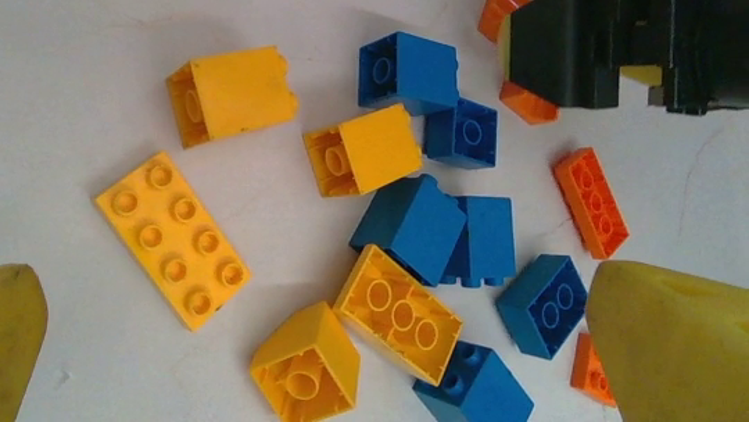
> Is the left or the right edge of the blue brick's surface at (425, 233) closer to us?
Left
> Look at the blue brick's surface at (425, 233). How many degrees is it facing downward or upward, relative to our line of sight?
2° down
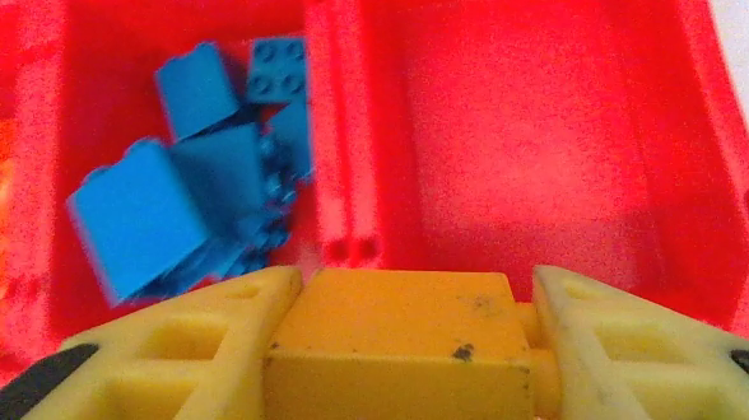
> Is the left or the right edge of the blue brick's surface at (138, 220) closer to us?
Right
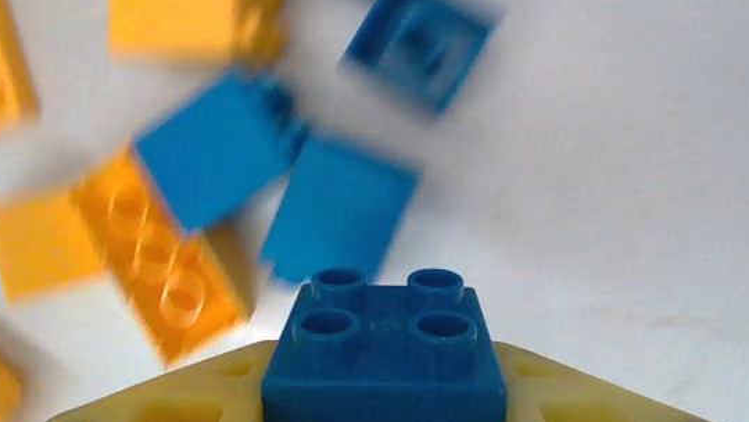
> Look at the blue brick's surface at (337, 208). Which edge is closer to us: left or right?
Right
